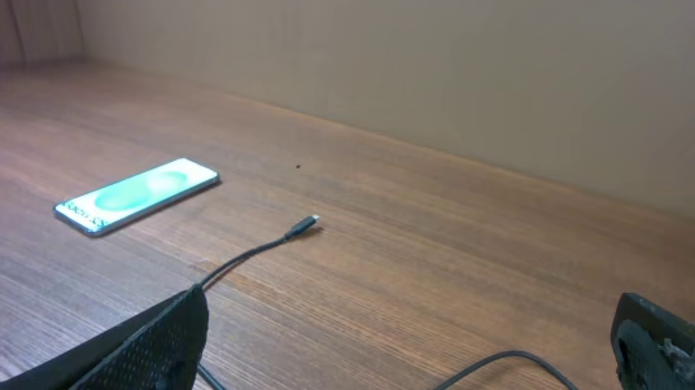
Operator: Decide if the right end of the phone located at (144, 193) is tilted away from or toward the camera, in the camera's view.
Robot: Away from the camera
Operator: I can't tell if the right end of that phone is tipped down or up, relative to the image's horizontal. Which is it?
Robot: Up
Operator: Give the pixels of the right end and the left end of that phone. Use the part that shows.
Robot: (213, 164) and (62, 227)
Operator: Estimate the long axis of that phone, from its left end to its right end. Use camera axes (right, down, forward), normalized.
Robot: (0.55, -0.40, 0.73)
